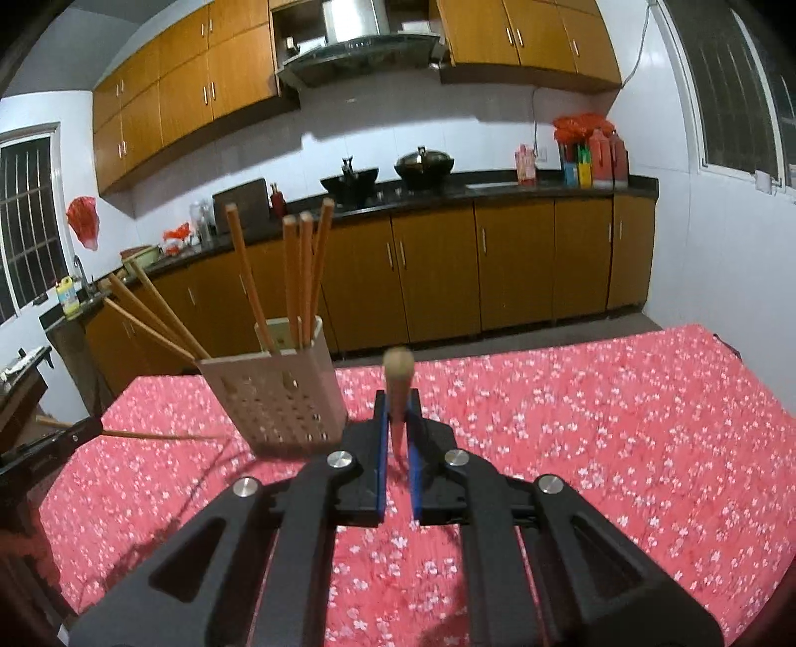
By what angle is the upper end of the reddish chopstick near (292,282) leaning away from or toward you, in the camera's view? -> 45 degrees toward me
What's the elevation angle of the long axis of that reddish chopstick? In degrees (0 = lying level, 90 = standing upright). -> 60 degrees
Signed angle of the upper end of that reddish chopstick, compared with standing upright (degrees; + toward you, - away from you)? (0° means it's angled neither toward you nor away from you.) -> 28
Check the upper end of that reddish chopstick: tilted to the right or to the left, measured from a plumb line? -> to the right
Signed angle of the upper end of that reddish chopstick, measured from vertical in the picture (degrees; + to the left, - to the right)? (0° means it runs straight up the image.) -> 2
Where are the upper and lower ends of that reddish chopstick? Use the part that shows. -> (292,215) and (296,349)
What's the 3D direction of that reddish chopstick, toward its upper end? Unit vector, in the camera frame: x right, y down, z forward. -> (0.22, -0.64, -0.74)
